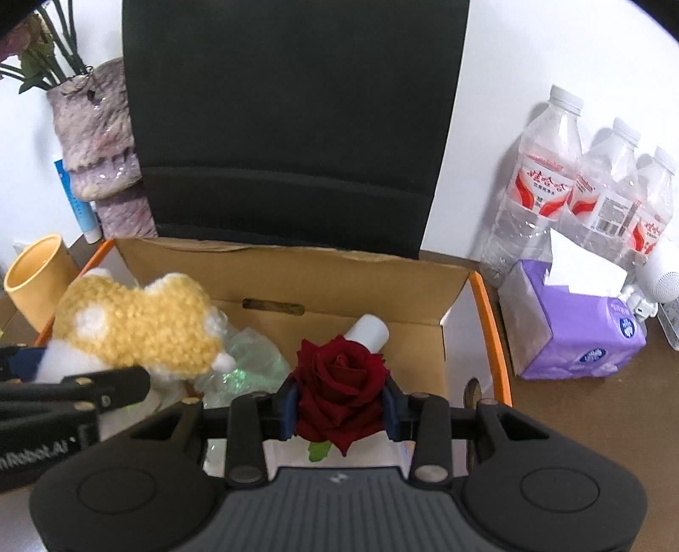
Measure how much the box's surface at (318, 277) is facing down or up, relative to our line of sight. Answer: 44 degrees down
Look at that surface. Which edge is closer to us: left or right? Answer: right
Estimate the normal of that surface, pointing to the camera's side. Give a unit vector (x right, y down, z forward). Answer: x=-0.12, y=0.68, z=-0.73
